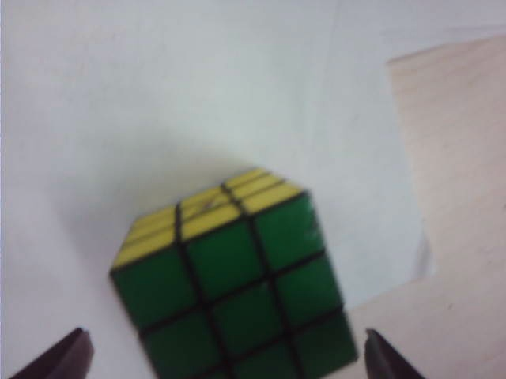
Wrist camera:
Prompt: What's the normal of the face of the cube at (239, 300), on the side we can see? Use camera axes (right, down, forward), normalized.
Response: (0.19, 0.16, -0.97)

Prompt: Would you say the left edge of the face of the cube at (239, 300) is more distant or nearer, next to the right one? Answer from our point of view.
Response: nearer

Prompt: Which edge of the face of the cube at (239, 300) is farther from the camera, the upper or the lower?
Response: the lower edge

